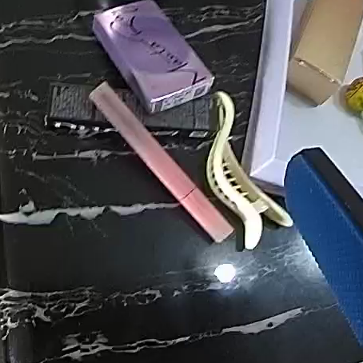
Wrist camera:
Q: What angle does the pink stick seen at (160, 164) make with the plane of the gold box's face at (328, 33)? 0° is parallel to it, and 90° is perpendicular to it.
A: 10 deg
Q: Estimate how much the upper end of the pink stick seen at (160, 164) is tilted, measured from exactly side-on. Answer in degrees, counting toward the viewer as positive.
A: 6
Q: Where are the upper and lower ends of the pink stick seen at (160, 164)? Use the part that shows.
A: (94, 88) and (227, 239)
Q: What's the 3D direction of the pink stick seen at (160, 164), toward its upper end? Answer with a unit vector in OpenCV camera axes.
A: (-0.65, -0.75, -0.15)
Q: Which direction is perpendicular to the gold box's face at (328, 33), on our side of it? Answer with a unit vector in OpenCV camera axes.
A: (0.23, -0.25, -0.94)
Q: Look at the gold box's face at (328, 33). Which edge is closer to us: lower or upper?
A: the lower edge
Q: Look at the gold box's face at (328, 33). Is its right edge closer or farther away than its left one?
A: farther away
